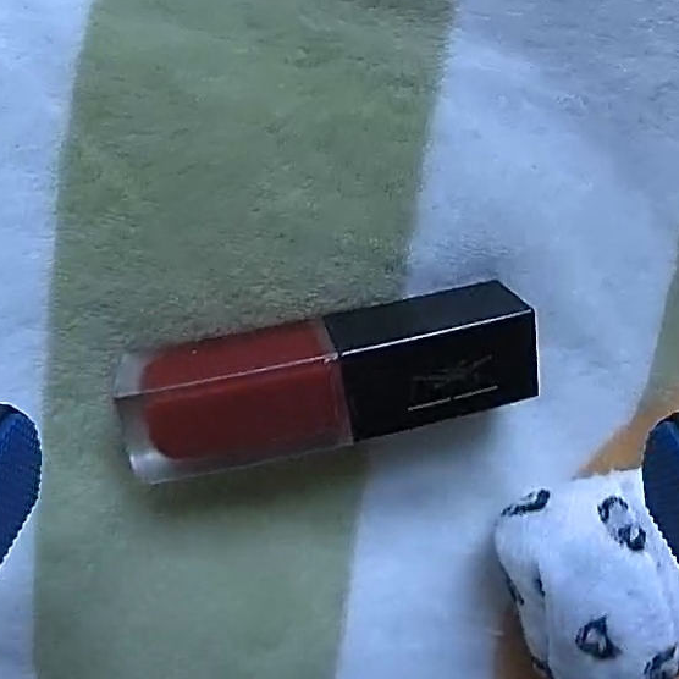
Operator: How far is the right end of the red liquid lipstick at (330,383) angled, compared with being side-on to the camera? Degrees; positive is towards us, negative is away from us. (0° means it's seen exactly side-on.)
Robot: -4
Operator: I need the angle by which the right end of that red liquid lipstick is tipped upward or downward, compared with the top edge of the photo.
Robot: Upward by 14 degrees
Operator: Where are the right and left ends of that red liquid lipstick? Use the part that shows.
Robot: (537,328) and (121,429)
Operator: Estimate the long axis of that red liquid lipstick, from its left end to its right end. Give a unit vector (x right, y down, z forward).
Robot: (0.97, -0.23, 0.09)
